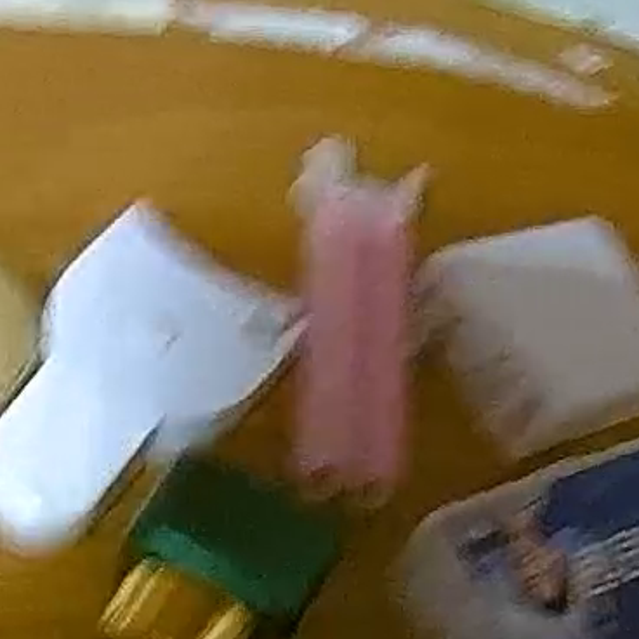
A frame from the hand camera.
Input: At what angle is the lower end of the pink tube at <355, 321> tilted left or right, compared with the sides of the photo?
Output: 1° left
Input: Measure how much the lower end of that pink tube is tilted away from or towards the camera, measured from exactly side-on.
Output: 37° towards
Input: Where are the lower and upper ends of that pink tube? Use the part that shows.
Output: <349, 499> and <355, 144>
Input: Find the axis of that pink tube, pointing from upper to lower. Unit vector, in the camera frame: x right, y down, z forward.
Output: x=-0.05, y=0.81, z=-0.58
